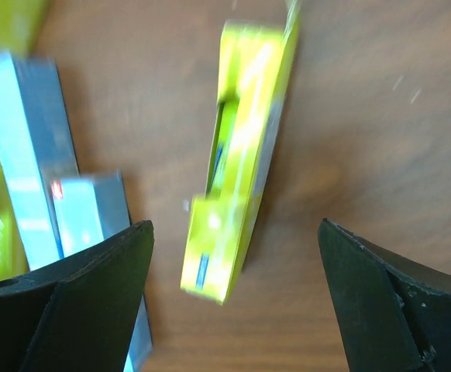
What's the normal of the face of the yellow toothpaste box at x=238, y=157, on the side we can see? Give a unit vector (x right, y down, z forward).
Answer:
x=-0.31, y=0.22, z=-0.92
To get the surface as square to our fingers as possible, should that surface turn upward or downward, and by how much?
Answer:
turn it downward by 36°
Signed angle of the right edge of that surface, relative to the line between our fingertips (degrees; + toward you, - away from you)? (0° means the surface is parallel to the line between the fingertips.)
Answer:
16
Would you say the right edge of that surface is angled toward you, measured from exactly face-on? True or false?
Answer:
true
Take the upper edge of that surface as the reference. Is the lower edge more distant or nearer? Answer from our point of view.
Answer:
more distant
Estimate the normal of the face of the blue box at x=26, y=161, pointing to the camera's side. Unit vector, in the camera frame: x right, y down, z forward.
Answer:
x=-0.27, y=0.22, z=-0.94
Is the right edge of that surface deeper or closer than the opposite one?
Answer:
closer
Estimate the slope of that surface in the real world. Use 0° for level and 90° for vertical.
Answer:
2°
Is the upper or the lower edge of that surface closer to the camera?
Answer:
the upper edge
